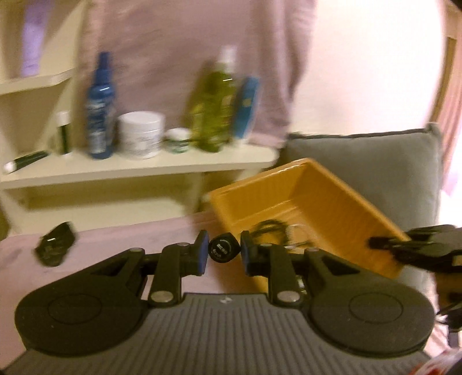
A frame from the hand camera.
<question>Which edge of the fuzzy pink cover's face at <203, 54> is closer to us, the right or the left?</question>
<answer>Left</answer>
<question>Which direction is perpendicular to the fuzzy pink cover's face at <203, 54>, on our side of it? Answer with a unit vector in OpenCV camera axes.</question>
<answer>x=0.46, y=0.54, z=-0.71</answer>
